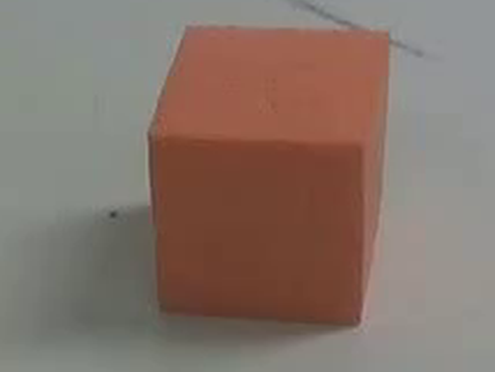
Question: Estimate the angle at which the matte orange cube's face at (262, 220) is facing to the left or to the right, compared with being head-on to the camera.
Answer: Left by 11 degrees

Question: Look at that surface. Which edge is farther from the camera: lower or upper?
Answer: Lower

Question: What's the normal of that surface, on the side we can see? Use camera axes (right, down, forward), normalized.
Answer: (-0.16, 0.57, -0.81)

